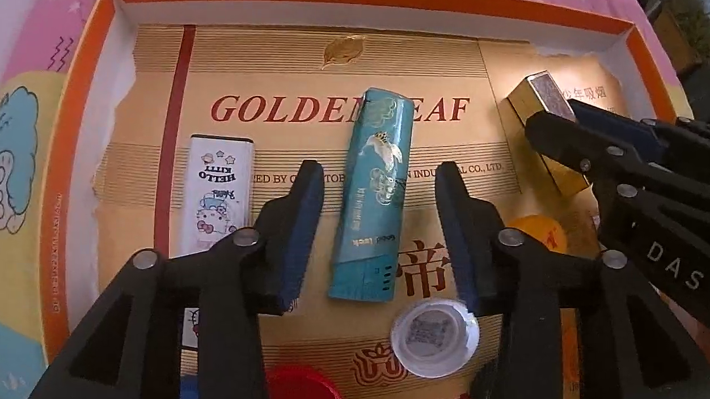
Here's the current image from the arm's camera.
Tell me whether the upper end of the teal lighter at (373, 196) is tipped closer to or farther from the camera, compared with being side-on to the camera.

farther

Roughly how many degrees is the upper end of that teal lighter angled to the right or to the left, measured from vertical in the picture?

6° right

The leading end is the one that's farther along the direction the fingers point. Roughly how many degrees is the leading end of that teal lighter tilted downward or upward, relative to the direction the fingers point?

40° up

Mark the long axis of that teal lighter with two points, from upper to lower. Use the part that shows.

(384, 89) and (362, 301)

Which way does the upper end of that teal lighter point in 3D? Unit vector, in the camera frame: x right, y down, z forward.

(0.12, -0.96, 0.25)

